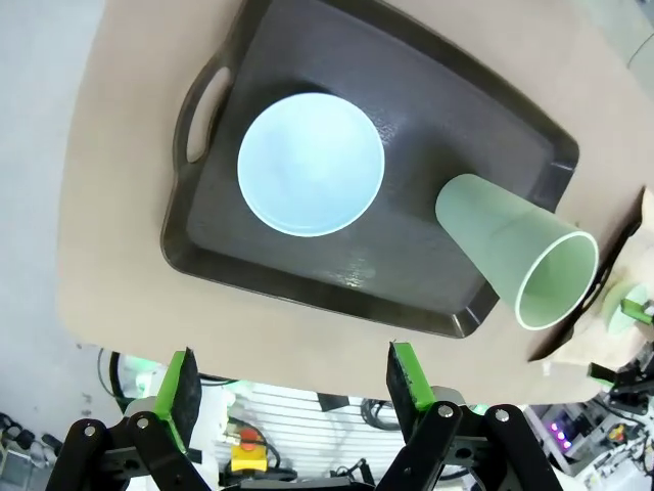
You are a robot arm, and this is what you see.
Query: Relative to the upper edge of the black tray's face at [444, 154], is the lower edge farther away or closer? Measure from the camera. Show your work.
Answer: Normal (right, down, forward): [0.18, 0.46, -0.87]
Result: farther away
